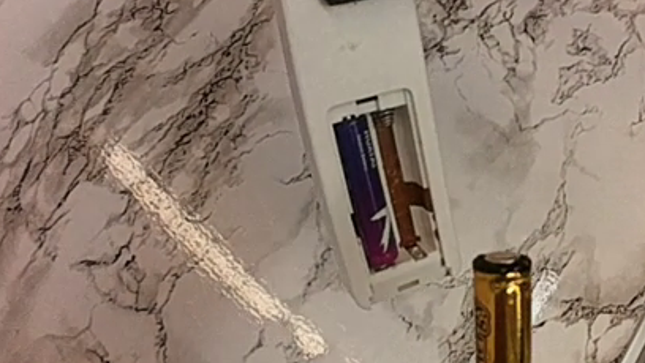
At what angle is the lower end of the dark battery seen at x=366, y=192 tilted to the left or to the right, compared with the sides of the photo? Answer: 12° right.
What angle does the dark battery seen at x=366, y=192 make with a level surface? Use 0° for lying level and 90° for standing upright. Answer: 33°.
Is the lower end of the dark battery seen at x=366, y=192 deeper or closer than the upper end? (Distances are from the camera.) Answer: Deeper.
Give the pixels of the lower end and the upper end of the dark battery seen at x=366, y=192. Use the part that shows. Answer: x=384, y=268 and x=351, y=117
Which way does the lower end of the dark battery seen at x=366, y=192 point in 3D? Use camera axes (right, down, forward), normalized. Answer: x=0.22, y=0.92, z=0.32
